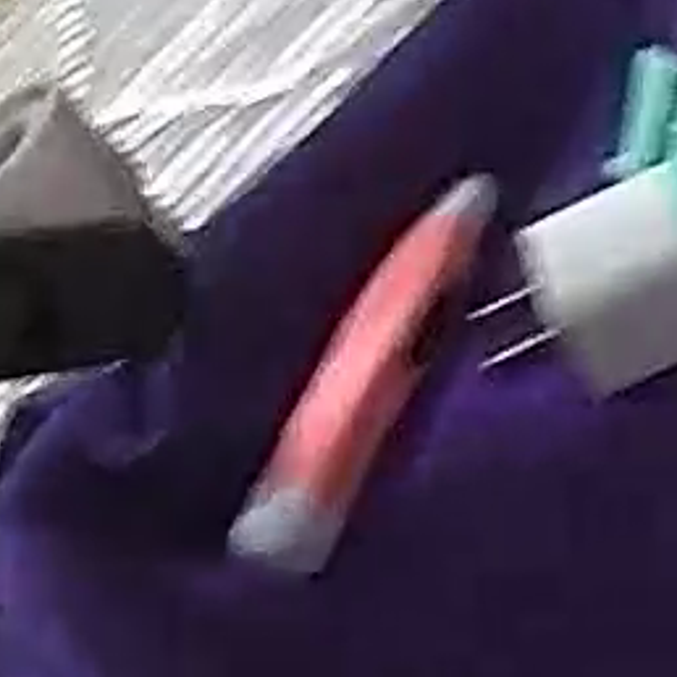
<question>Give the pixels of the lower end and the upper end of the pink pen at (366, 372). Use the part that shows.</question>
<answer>(265, 575) and (477, 173)</answer>
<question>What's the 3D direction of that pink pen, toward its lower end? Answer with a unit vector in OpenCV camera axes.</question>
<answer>[-0.48, 0.80, -0.35]</answer>
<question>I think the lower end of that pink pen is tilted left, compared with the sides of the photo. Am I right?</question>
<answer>Yes</answer>
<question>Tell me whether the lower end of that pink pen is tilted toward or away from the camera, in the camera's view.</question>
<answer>Toward the camera</answer>
